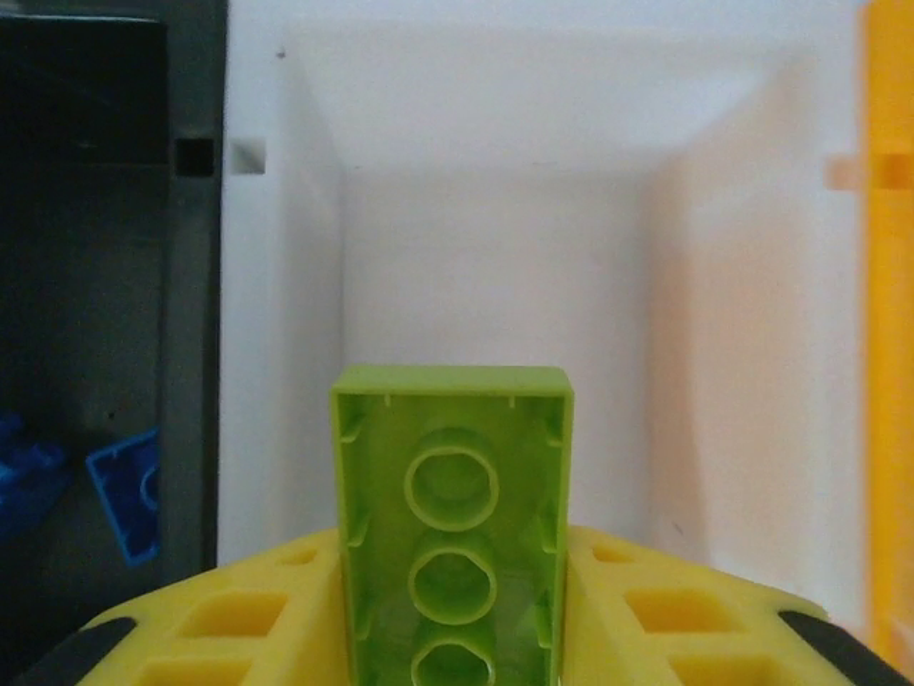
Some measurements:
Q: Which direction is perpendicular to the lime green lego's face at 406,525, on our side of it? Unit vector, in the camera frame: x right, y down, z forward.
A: x=-0.06, y=0.19, z=-0.98
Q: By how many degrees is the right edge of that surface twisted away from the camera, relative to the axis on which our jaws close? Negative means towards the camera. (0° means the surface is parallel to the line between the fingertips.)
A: -4
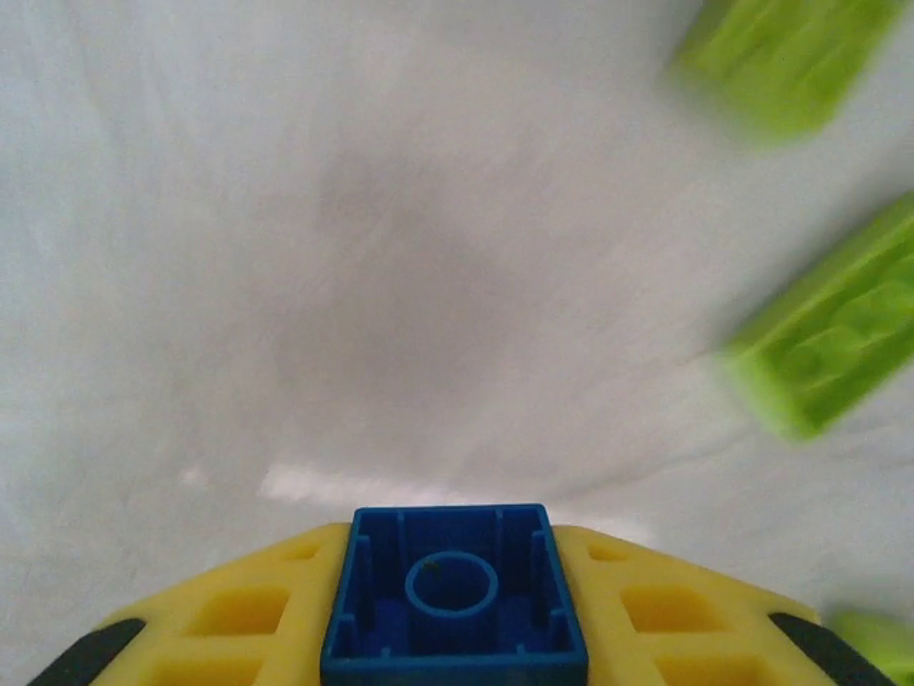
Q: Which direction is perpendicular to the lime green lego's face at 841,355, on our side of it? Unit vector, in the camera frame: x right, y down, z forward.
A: x=0.11, y=0.21, z=-0.97
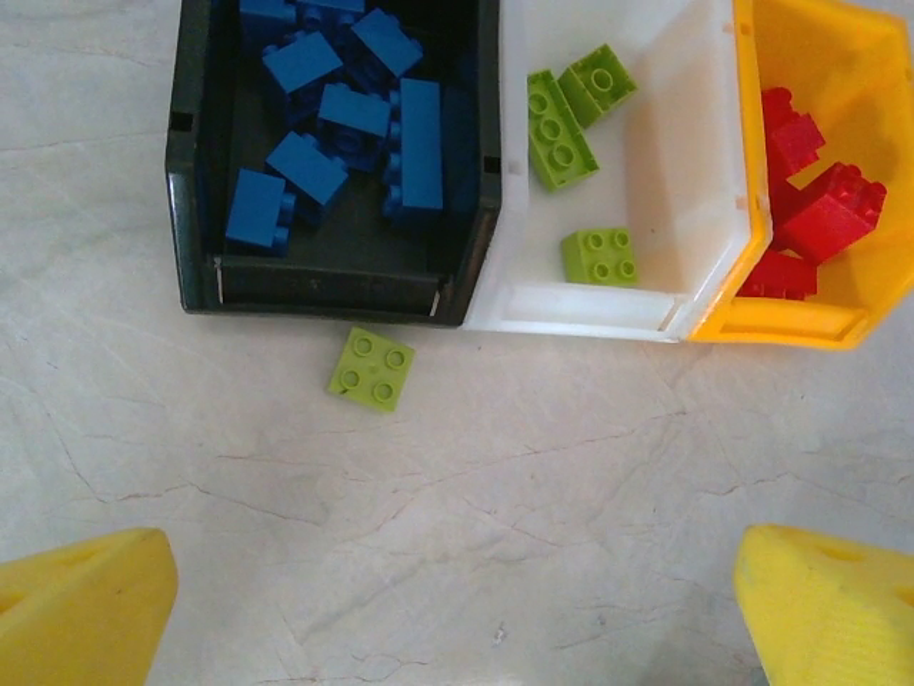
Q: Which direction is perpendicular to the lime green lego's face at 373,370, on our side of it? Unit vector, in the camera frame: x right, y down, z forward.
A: x=0.29, y=-0.11, z=-0.95
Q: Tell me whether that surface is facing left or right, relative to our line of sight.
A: right
